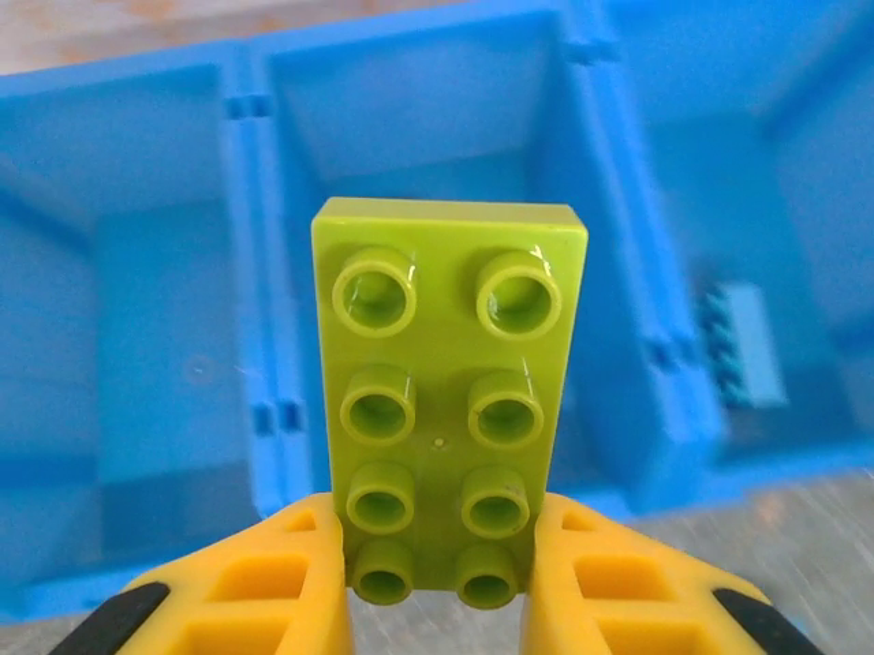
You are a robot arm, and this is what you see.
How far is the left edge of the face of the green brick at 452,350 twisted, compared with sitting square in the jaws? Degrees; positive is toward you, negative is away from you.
0

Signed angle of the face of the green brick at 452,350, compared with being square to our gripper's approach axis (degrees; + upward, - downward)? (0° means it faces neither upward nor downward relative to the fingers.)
4

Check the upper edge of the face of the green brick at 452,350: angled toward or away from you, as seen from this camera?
Toward.

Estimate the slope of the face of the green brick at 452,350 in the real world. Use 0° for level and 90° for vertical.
33 degrees.

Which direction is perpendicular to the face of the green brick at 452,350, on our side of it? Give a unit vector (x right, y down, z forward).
(-0.01, 0.37, -0.93)

